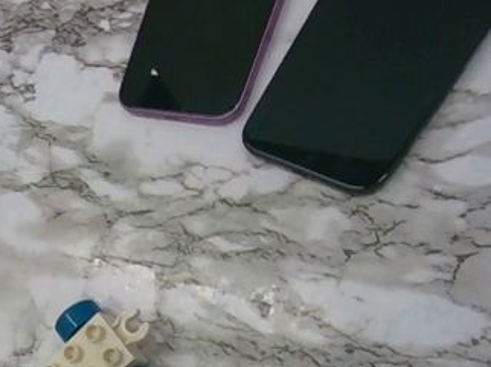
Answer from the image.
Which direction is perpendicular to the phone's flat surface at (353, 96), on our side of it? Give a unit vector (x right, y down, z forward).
x=-0.24, y=-0.30, z=-0.92
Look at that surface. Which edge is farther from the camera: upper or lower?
the upper edge
